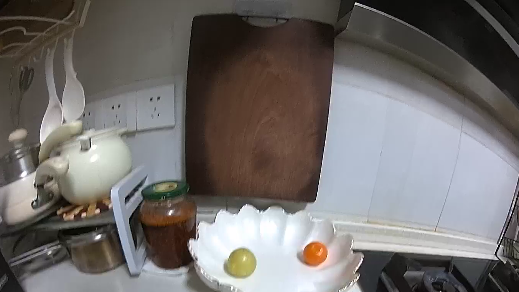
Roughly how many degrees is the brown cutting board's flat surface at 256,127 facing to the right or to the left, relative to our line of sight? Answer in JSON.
{"direction": "none", "degrees": 0}
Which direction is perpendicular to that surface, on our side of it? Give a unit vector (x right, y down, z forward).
x=0.01, y=0.11, z=-0.99
